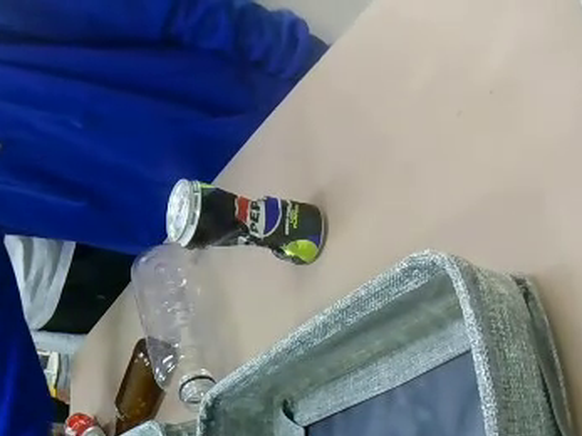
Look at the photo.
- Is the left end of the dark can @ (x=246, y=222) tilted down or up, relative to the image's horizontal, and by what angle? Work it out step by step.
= Ends: left (x=167, y=210); right (x=324, y=237)
Result: up by 10 degrees
